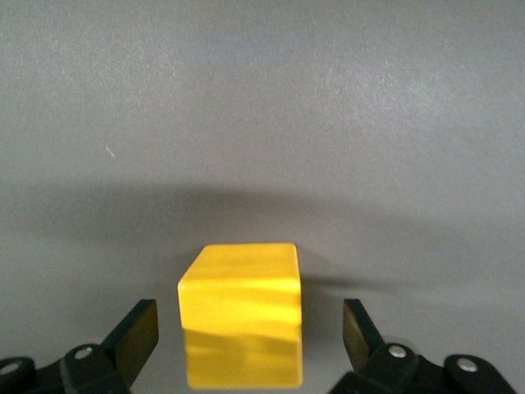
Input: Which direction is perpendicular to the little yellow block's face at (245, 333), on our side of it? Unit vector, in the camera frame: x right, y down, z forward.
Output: [0.00, 0.13, -0.99]
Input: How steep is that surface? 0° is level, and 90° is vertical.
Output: 2 degrees
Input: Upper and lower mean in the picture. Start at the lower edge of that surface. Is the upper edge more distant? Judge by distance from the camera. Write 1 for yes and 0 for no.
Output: 0
